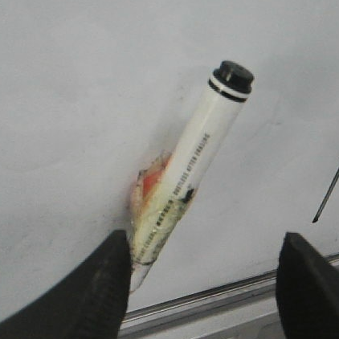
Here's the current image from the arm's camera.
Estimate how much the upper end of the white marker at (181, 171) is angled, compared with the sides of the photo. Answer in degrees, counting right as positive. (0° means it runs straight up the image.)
28
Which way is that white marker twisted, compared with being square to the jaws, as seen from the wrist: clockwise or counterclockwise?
clockwise
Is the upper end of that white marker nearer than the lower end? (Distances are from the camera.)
yes
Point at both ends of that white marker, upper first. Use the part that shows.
(238, 64) and (120, 284)
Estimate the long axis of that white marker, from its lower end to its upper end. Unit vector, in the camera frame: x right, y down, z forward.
(0.40, -0.77, -0.50)
